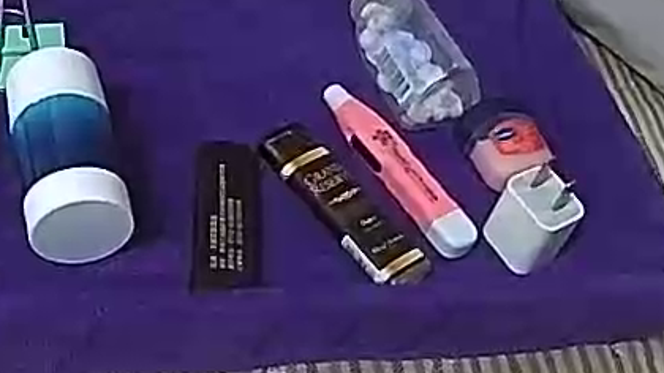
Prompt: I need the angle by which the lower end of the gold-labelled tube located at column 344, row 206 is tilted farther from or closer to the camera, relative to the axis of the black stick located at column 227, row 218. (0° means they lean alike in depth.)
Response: farther by 19°

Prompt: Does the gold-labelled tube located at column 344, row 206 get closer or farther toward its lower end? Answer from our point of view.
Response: closer

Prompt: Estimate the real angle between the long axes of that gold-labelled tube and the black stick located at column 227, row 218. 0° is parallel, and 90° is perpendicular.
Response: 38°

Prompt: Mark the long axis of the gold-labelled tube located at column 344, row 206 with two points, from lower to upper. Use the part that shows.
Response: column 413, row 285 and column 273, row 129

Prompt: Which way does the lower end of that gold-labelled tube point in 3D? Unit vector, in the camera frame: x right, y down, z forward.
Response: (0.63, 0.68, -0.38)

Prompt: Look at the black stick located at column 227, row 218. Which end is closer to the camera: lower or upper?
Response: lower

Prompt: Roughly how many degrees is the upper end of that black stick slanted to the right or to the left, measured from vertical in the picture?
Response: right by 2°

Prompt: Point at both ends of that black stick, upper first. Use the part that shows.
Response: column 229, row 142 and column 225, row 293

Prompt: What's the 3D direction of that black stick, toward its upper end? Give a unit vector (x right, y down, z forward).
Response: (-0.05, -0.75, 0.66)

